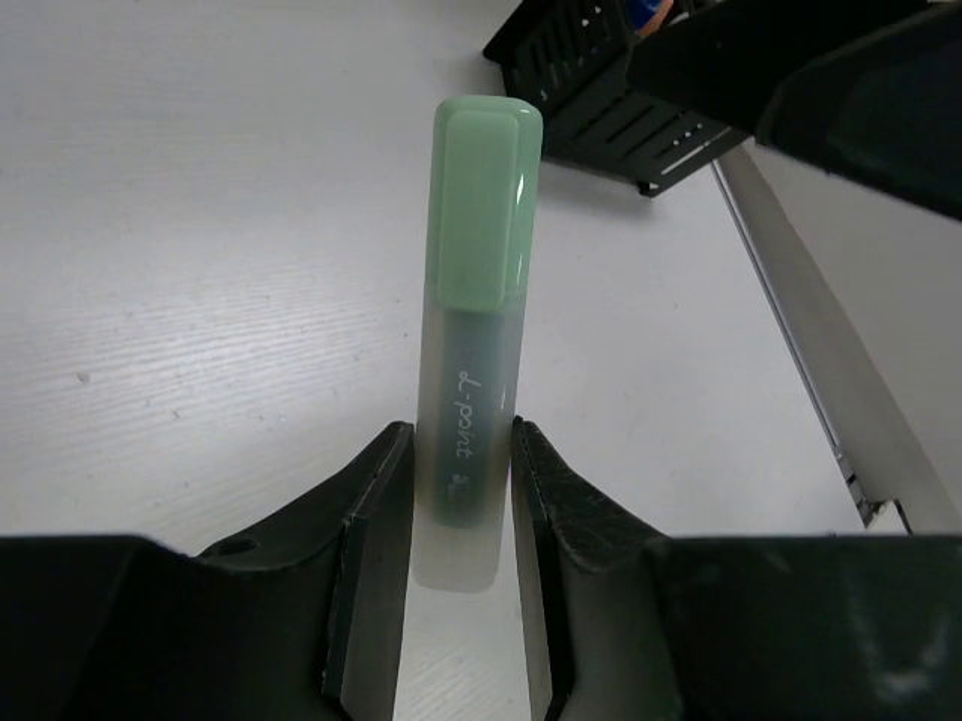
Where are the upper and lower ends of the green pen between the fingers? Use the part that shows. (x=488, y=97) and (x=453, y=568)
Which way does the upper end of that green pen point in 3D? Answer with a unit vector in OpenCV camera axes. (0.08, -0.97, -0.24)
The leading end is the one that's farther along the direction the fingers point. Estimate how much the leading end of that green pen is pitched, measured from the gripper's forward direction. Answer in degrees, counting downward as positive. -54
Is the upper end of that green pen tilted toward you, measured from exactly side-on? yep
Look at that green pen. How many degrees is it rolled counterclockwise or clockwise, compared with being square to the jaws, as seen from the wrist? 6° CW
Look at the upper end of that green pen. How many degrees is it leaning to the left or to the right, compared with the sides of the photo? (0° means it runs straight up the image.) 4° right
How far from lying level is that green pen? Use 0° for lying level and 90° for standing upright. 31°
